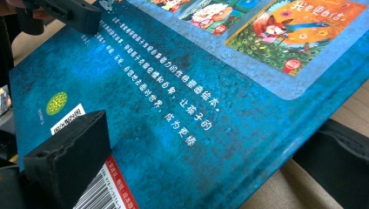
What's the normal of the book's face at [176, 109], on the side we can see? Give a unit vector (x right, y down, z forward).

[-0.35, -0.46, -0.82]

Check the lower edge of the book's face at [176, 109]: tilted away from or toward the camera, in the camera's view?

toward

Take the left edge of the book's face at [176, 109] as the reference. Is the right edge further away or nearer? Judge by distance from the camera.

nearer

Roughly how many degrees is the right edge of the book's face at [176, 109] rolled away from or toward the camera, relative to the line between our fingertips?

21 deg toward

